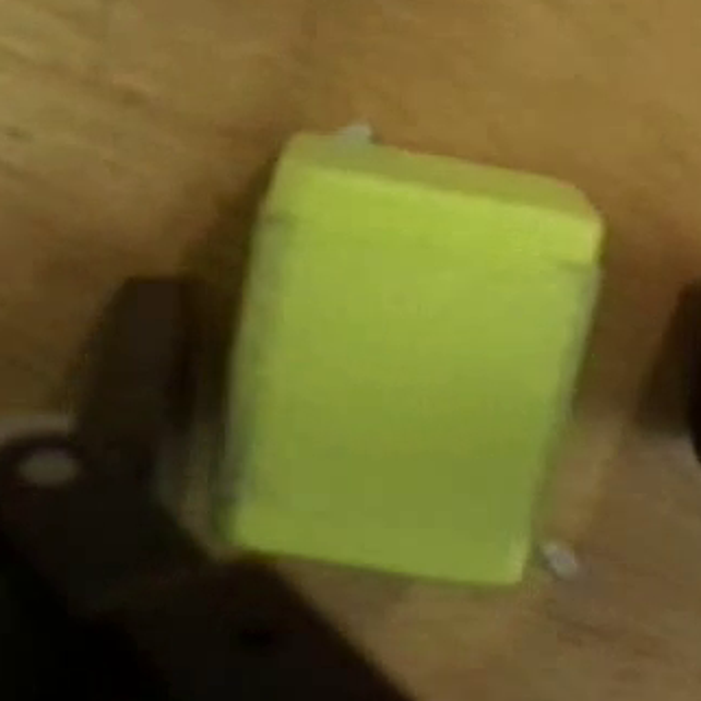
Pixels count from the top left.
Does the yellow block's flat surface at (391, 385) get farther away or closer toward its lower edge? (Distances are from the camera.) Farther away
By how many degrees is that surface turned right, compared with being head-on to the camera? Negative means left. 5
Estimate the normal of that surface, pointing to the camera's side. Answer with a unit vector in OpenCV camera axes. x=0.06, y=0.28, z=-0.96
